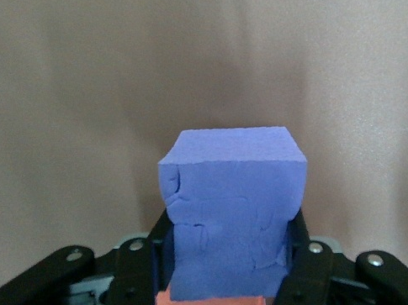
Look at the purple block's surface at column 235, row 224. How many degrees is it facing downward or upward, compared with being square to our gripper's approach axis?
7° down
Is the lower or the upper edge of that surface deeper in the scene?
Lower
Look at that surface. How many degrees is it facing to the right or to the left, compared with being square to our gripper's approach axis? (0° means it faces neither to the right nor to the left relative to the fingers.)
3° right
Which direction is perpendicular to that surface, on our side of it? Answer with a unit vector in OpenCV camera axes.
(-0.09, 0.34, -0.94)
